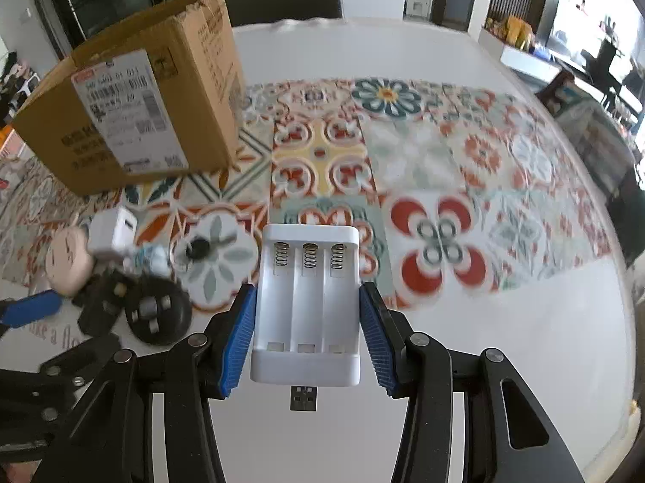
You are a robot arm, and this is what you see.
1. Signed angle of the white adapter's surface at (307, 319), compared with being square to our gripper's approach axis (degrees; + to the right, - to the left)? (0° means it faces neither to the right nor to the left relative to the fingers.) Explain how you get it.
Normal (right, down, forward): x=0.03, y=-0.25, z=-0.97
Fingers: x=-0.06, y=-0.33, z=0.94
Result: -2
